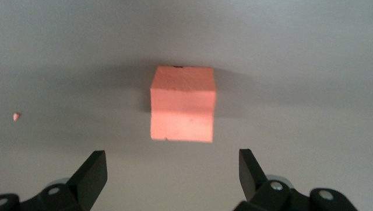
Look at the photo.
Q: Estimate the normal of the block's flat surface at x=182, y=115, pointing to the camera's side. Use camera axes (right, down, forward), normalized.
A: x=-0.09, y=0.44, z=-0.89
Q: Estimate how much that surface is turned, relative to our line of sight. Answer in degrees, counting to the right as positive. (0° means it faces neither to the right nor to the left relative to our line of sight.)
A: -7
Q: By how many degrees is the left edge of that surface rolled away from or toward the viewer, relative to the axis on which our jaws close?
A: Away by 6 deg
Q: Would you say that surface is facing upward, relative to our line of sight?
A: No
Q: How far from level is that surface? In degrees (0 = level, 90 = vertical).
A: 5 deg
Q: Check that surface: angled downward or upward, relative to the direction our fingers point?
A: Down
